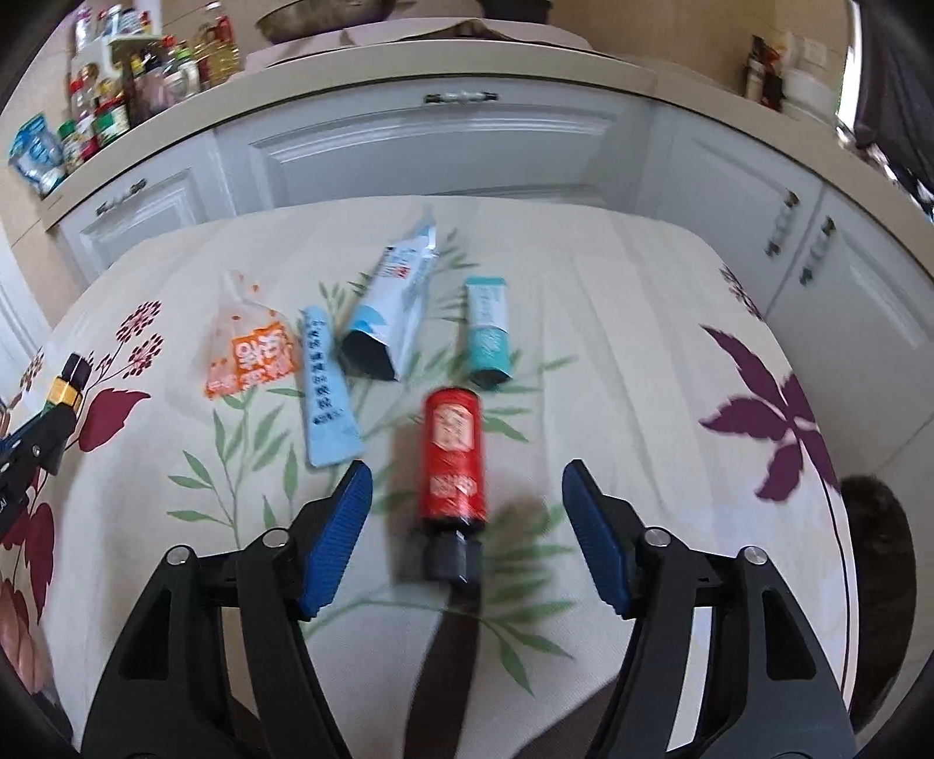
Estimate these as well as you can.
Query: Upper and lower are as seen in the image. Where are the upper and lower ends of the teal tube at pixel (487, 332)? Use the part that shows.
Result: (485, 275) and (489, 389)
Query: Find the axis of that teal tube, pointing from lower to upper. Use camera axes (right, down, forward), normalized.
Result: x=0.02, y=-0.70, z=0.72
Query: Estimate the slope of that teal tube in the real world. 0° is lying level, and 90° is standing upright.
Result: 6°
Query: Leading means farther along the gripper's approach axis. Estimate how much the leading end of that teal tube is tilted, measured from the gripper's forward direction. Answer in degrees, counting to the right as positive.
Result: 1
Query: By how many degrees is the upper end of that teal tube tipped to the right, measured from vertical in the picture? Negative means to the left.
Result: -2
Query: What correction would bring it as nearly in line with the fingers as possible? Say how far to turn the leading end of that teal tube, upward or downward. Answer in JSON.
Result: {"turn": "down", "degrees": 29}
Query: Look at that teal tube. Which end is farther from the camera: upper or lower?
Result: upper
